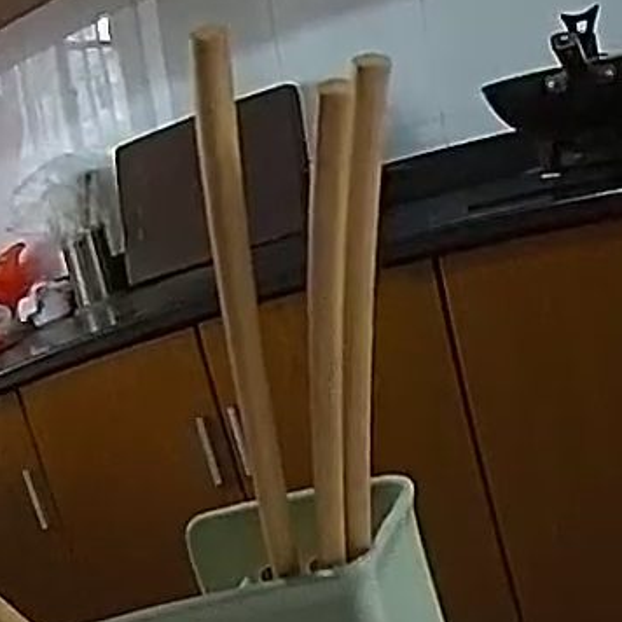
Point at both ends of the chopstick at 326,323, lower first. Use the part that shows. 332,568 and 338,79
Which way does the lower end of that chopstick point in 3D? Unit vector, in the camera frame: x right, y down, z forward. [0.03, 0.85, 0.52]
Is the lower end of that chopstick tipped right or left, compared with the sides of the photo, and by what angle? left by 1°
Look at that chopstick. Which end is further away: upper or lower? lower
